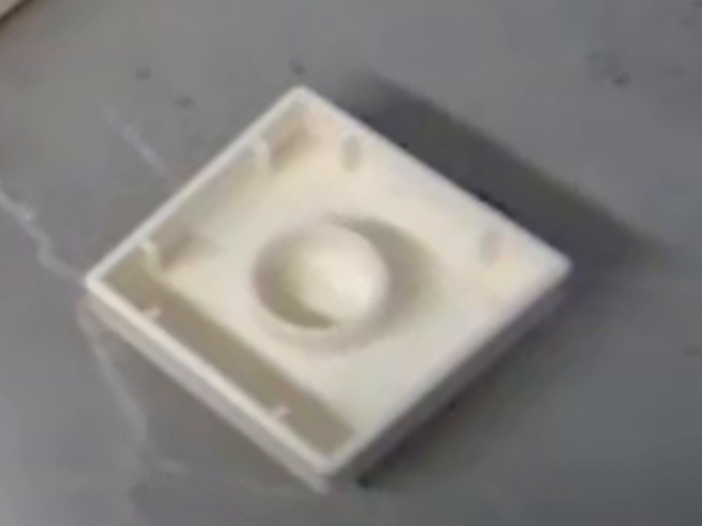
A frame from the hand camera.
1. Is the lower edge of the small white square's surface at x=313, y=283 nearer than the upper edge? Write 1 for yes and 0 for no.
1
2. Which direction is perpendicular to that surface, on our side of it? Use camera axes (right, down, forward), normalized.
x=-0.05, y=-0.34, z=-0.94
